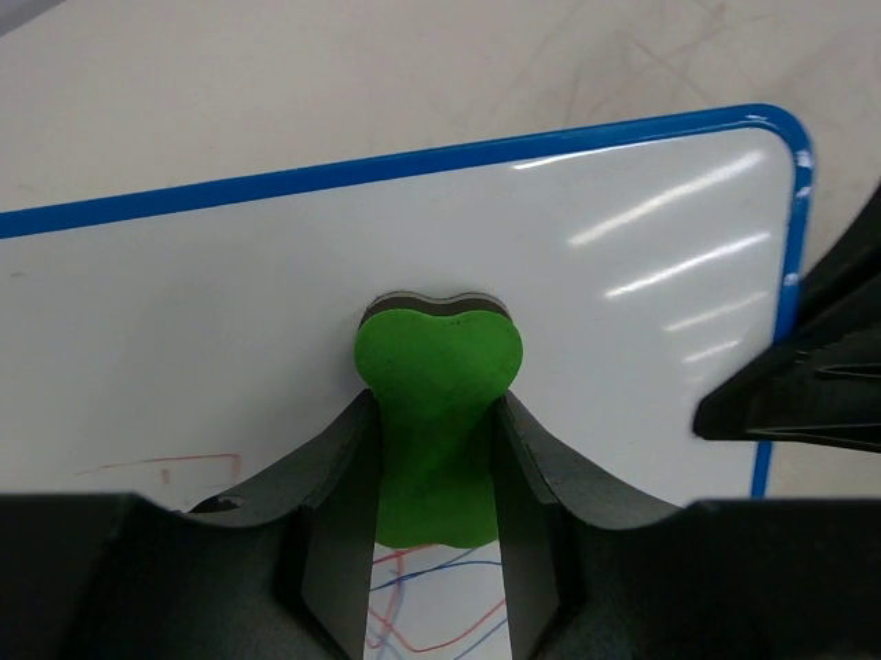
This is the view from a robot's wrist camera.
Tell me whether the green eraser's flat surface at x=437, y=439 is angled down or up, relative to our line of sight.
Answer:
down
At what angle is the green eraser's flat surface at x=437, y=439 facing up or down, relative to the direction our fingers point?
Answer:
up by 26 deg
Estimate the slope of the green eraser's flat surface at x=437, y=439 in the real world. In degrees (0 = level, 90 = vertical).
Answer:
39 deg
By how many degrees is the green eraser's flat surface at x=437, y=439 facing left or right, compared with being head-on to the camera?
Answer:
right by 3 deg
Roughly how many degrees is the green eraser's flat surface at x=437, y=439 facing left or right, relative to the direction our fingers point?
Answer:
right by 3 deg
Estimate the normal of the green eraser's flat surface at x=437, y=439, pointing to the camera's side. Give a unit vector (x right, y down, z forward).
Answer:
x=0.04, y=0.40, z=-0.92
